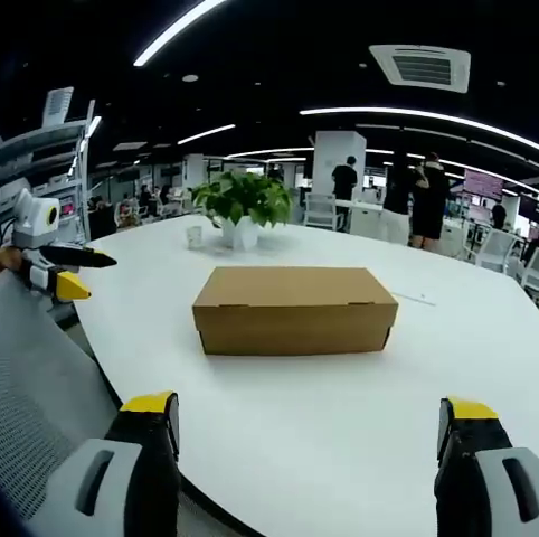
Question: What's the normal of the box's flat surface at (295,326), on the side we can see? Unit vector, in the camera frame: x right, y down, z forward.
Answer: x=-0.02, y=0.38, z=-0.92

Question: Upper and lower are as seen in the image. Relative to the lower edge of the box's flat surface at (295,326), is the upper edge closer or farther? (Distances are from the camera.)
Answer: Closer

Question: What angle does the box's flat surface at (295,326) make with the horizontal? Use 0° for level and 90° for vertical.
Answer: 88°

